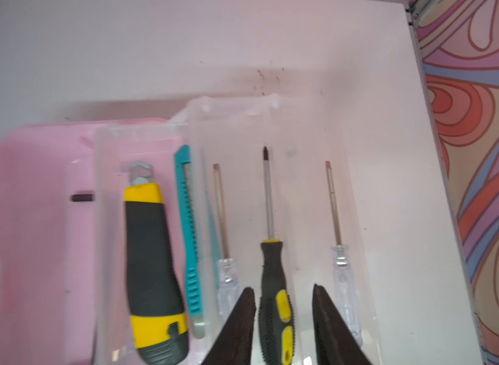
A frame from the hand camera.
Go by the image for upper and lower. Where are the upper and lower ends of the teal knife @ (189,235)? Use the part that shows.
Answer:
(181,145) and (198,339)
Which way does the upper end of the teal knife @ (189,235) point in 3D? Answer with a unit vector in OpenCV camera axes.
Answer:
x=-0.14, y=-0.97, z=0.19
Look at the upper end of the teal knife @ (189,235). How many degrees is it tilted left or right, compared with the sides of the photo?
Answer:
left by 5°
